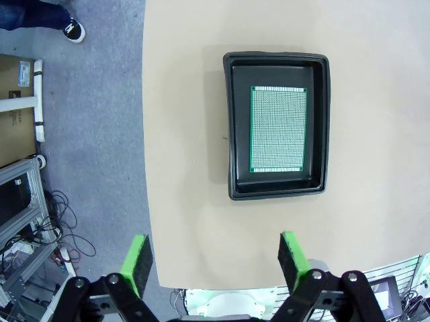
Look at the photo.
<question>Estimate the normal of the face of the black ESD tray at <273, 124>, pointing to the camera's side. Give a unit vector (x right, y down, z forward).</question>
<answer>(0.01, 0.26, -0.97)</answer>
